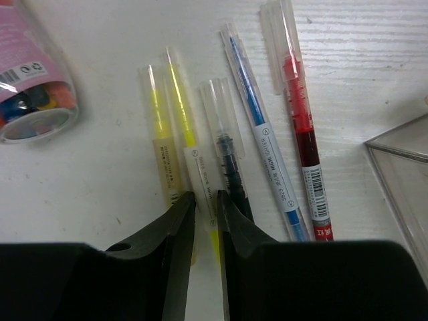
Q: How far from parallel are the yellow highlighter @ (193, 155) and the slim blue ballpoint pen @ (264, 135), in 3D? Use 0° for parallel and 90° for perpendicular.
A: 7°
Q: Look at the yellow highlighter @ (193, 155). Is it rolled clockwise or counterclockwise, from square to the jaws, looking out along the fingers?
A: counterclockwise
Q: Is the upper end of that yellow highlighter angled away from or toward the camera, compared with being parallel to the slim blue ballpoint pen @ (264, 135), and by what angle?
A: toward by 3°
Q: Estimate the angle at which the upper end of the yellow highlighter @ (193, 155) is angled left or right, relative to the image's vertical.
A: left by 14°
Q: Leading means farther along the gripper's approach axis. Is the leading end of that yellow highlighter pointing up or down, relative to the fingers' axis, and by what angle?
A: up by 49°
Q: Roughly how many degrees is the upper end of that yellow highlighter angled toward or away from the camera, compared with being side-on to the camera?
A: toward by 7°
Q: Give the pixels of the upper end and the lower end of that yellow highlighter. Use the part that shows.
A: (165, 48) and (220, 258)
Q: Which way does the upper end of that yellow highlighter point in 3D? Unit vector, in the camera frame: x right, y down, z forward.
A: x=-0.24, y=-0.96, z=-0.14
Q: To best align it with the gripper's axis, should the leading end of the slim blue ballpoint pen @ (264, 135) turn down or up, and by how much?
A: turn it down by 46°
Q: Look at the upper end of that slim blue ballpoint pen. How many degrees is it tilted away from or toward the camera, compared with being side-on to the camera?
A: toward by 5°
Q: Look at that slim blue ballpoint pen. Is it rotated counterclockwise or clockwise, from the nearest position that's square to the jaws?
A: counterclockwise
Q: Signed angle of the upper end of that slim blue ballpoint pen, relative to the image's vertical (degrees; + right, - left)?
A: -19
